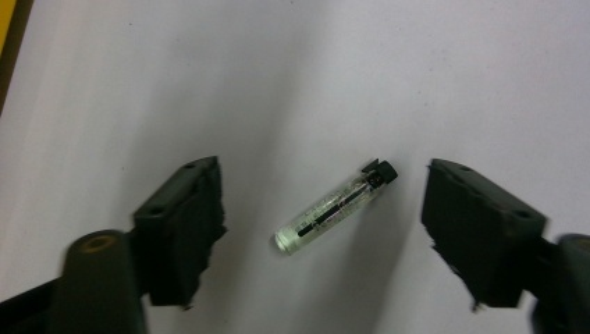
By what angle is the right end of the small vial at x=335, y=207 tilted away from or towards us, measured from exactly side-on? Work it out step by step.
Ends: right x=392, y=167; left x=279, y=247
Axis, left to right (right, down, forward): [0.80, -0.59, -0.13]
Result: towards by 6°

